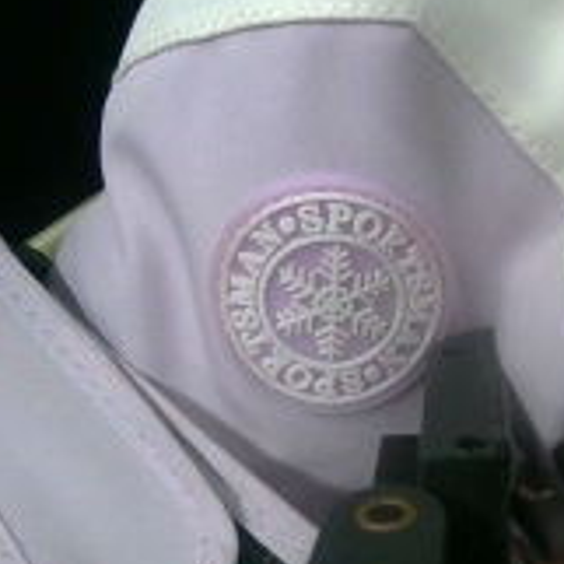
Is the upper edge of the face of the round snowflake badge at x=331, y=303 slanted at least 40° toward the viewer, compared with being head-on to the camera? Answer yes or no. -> no
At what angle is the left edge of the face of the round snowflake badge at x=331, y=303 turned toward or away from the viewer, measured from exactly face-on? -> 5° away
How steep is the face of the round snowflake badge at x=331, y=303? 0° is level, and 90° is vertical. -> 56°
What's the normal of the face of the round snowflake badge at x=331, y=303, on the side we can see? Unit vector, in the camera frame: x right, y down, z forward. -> [-0.14, 0.25, -0.96]
